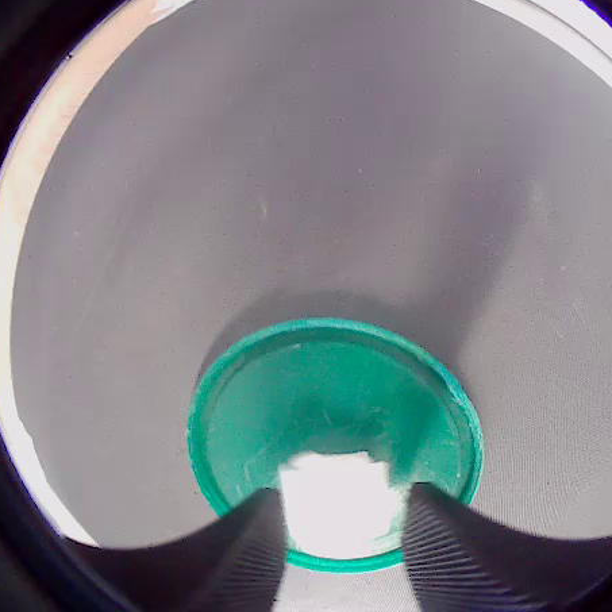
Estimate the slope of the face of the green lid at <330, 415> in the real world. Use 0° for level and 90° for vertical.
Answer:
1 degree
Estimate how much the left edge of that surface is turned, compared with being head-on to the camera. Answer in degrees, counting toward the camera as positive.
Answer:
-7
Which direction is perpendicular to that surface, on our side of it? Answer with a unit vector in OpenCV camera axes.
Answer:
(-0.17, 0.00, -0.98)
